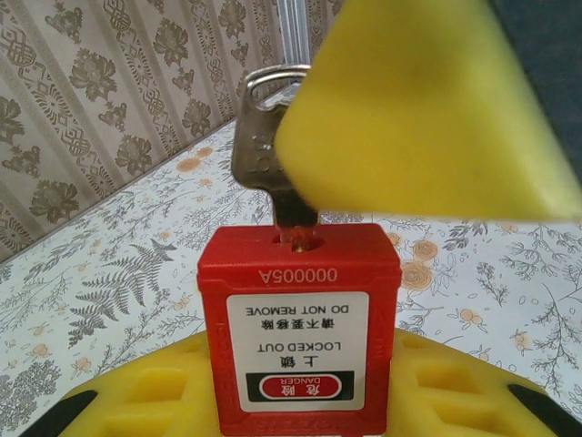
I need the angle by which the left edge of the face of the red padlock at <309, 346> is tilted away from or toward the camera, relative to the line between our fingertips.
0 degrees.

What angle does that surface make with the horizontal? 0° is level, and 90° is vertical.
65 degrees.

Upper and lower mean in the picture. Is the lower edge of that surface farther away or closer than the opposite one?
Farther away.

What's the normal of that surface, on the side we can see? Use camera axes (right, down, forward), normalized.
(-0.02, 0.32, -0.95)

